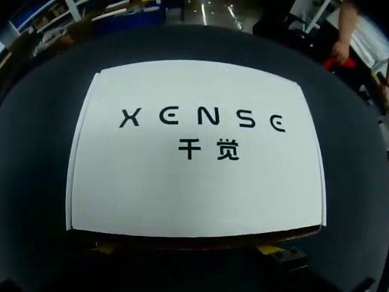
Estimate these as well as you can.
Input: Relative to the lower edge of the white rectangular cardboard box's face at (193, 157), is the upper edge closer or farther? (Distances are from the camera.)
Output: farther
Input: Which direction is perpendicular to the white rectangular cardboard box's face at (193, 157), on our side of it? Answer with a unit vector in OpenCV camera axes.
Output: (0.07, -0.36, -0.93)
